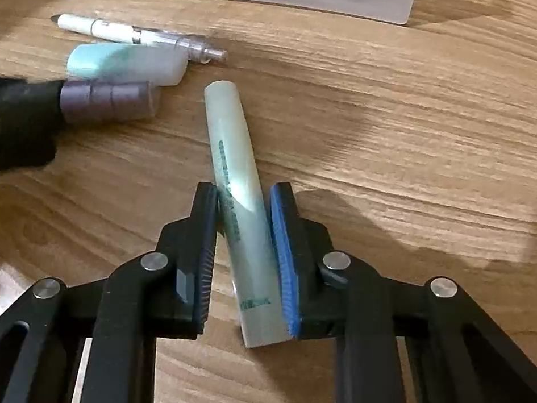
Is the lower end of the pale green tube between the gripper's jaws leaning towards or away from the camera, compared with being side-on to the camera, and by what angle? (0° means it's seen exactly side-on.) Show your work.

Ends: lower (270, 344); upper (219, 81)
Axis, upper to lower (right, down, forward): [0.21, 0.90, -0.37]
Result: 24° towards the camera.

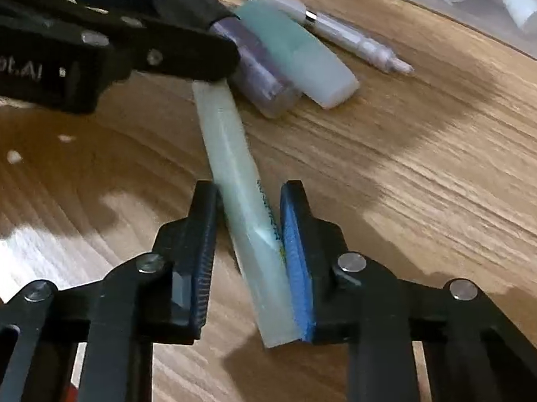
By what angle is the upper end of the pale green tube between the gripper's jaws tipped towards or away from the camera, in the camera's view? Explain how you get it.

Ends: upper (206, 79); lower (287, 342)
Axis, lower to upper (right, down, forward): [-0.30, -0.89, 0.35]
Result: 23° away from the camera.

